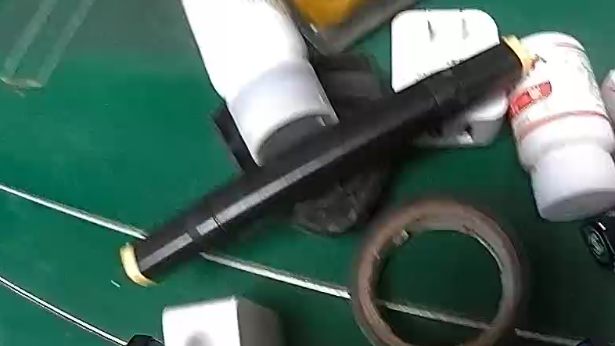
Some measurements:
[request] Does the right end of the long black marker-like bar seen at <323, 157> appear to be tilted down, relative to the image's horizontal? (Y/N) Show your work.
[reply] Ends: right <527, 52>; left <124, 270>
Result: N
